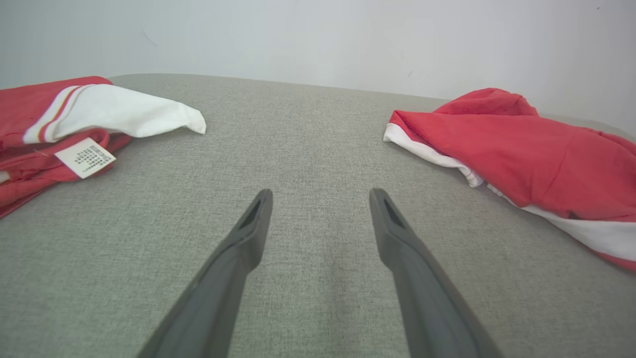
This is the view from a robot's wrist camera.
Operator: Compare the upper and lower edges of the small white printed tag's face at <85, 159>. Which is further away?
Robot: the upper edge
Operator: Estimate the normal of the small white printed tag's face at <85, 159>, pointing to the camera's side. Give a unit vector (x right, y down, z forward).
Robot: x=0.32, y=-0.54, z=-0.78
